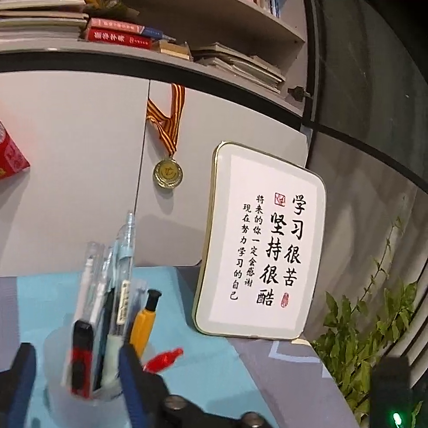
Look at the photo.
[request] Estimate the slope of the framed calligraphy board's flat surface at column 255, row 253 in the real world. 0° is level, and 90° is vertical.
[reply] 64°.
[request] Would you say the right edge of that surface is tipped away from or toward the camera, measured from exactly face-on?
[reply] Away from the camera.
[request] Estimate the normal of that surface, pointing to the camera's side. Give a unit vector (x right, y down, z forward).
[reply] [0.37, -0.04, -0.93]
